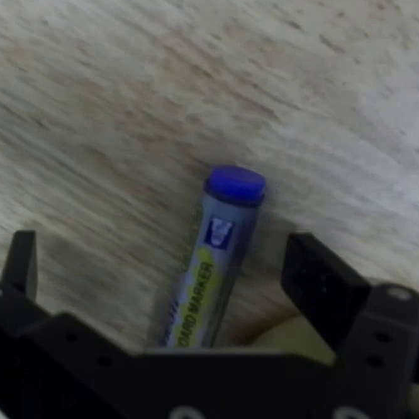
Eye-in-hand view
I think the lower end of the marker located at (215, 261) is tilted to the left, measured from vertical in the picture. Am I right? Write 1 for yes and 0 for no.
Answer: 1
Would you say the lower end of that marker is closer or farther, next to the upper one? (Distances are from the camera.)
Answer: farther
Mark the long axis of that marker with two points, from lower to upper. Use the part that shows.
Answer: (186, 356) and (244, 168)
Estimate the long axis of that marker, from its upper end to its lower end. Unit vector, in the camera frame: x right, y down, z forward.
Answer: (-0.26, 0.90, 0.34)
